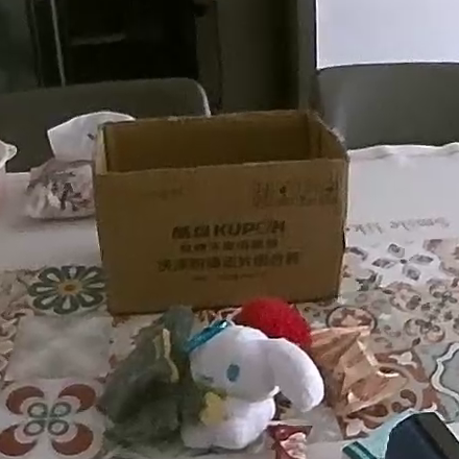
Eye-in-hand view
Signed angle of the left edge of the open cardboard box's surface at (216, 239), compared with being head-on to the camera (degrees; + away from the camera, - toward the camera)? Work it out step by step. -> Normal (right, down, forward): [0.11, 0.48, -0.87]
Result: -6
